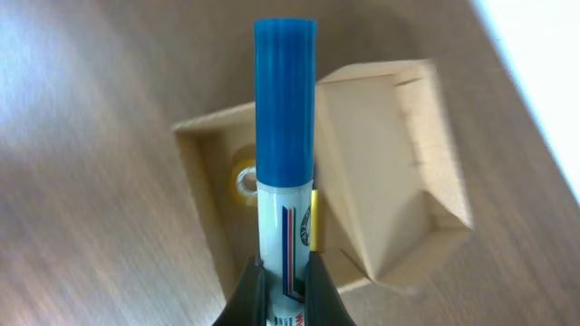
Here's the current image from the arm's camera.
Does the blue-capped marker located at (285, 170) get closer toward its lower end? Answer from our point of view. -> no
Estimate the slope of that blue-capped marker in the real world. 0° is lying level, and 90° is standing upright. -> 12°
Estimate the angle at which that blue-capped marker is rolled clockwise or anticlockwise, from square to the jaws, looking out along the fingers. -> 0°
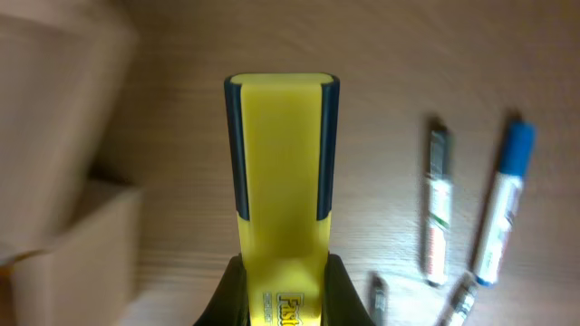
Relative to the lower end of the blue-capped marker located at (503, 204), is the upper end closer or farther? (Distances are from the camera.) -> closer
